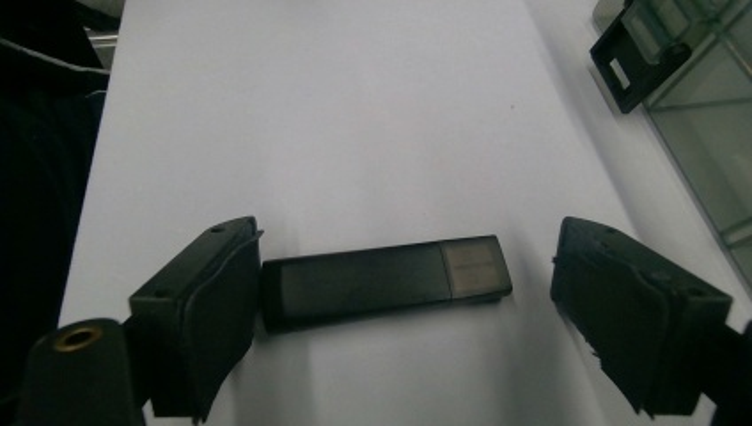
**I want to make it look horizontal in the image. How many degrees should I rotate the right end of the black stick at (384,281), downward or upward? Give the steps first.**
Ends: right (508,264); left (261,298)
Result: Turn it down by 8 degrees.

